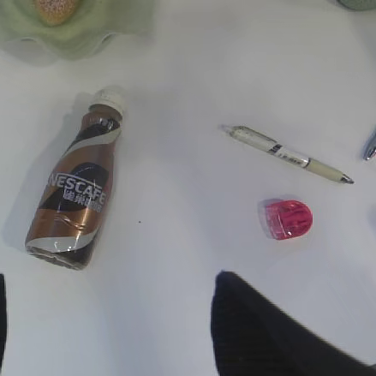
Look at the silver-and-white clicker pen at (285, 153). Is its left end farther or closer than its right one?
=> Closer.
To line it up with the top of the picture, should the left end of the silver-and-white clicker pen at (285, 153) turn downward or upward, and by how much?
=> Turn it 24° down.
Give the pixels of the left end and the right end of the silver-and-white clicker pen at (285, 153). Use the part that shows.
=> (224, 126) and (352, 183)
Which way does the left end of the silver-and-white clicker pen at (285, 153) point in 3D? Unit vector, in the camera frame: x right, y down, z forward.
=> [-0.89, -0.40, -0.22]
